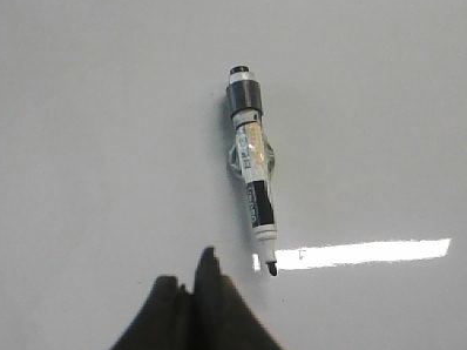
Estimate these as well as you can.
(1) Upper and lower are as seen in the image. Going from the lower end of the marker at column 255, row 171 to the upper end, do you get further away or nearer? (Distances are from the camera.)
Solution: further away
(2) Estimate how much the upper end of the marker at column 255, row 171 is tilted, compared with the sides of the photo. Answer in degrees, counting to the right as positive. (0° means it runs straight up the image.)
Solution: -9
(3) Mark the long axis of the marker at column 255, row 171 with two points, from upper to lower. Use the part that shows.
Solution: column 238, row 66 and column 272, row 275
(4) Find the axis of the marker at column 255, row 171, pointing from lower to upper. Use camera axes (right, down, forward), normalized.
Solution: (-0.15, -0.97, 0.21)
